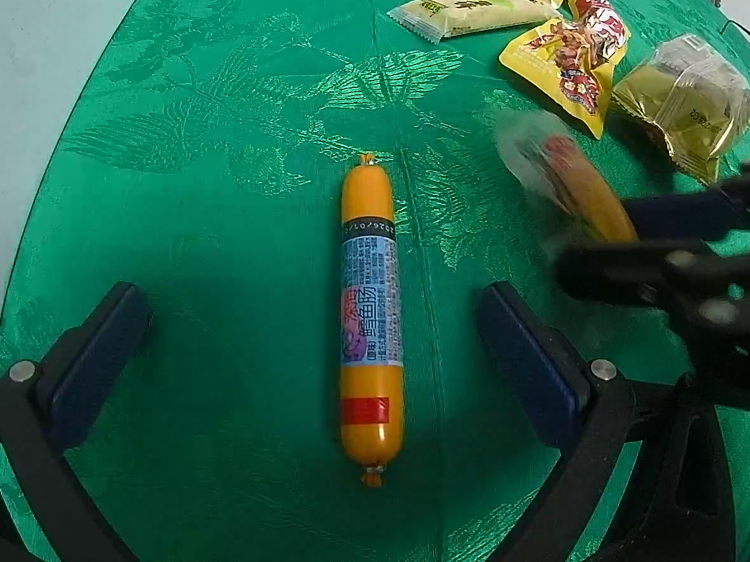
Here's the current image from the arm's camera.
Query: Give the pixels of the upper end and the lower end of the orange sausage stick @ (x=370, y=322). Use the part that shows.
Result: (x=364, y=154) and (x=368, y=487)
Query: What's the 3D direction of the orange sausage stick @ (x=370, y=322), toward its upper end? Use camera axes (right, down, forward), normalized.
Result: [-0.04, -0.94, 0.33]
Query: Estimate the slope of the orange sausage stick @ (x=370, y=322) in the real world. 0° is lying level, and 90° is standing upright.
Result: 1 degree
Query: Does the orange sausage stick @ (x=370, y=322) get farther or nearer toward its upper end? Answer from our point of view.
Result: farther
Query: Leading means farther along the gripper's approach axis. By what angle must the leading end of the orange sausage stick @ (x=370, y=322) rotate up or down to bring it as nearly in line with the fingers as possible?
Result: turn it 40 degrees down
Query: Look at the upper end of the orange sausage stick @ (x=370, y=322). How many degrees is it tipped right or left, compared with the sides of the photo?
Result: 1 degree left
